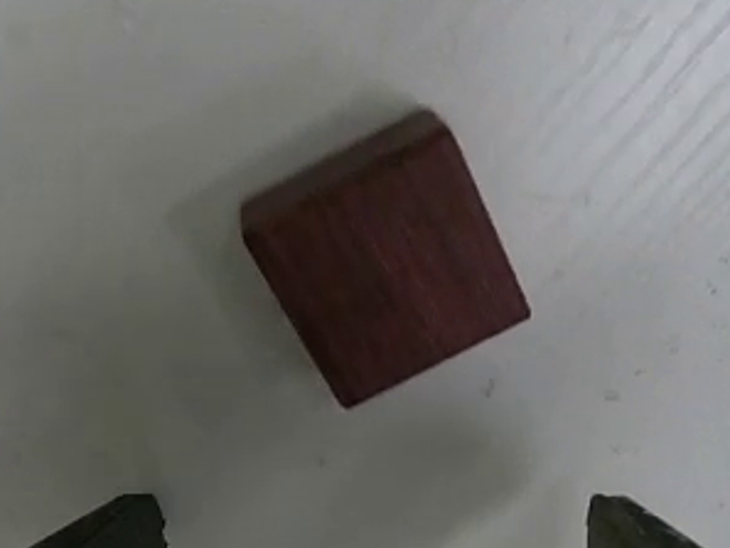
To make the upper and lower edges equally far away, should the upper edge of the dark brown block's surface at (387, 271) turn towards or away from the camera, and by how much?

Turn it 20° away from the camera.

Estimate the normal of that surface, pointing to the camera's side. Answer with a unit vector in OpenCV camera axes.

[0.15, 0.34, -0.93]

